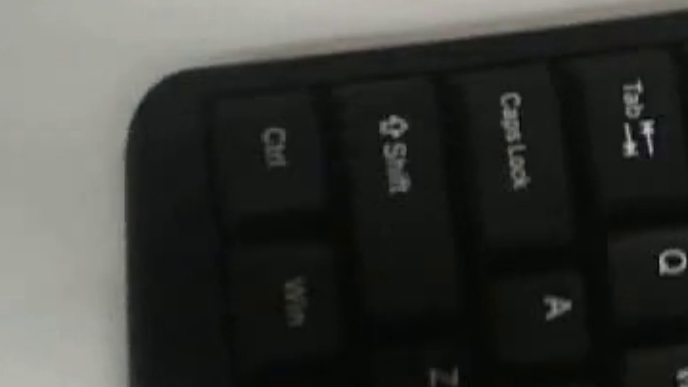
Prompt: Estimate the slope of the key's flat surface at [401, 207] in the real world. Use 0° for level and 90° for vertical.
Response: 1 degree

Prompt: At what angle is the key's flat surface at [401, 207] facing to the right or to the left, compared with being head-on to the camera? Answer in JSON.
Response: {"direction": "left", "degrees": 9}

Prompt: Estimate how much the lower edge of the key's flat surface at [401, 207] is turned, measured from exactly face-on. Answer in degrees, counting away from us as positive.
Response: -11

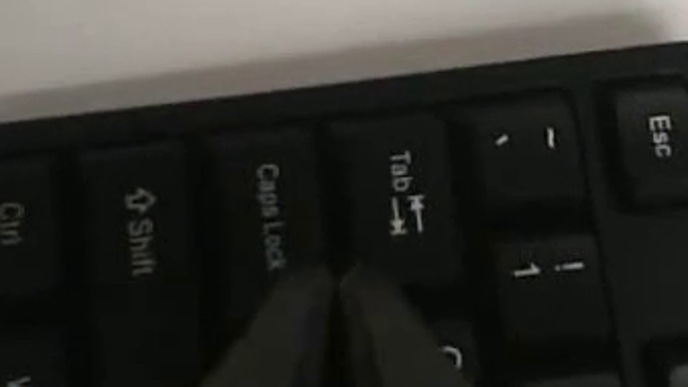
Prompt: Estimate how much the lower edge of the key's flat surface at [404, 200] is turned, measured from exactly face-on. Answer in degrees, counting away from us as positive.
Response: -9

